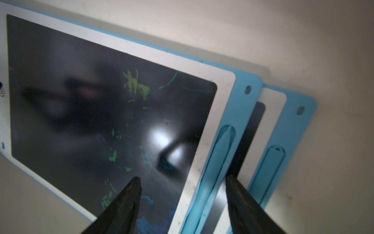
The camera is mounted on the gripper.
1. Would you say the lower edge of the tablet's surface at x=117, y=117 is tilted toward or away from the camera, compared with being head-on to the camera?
away
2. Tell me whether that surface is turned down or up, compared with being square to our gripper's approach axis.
up
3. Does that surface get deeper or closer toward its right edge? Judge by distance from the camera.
closer
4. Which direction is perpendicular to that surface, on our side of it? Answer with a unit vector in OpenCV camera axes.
[-0.26, 0.24, -0.93]
